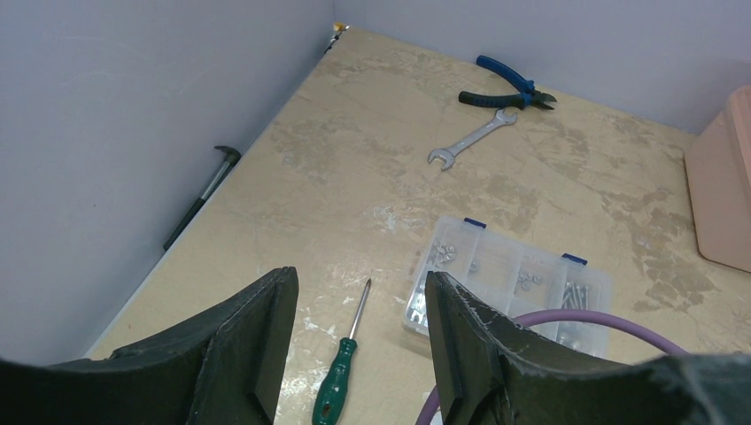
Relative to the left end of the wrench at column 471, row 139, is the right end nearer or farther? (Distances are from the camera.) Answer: farther
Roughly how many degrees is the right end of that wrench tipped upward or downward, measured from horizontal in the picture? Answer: 34° up
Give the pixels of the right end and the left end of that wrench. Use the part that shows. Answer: column 514, row 110 and column 431, row 166
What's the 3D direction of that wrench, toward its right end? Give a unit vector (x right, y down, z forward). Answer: x=0.77, y=-0.53, z=0.35
